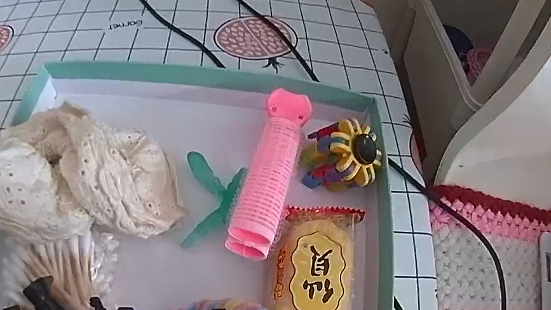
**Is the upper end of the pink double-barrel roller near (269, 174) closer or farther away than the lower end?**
farther away

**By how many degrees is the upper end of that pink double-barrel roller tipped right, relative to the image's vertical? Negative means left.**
17

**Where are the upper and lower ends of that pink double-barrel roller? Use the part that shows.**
(293, 92) and (243, 256)

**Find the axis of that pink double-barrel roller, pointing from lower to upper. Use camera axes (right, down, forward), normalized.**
[0.21, -0.67, 0.71]

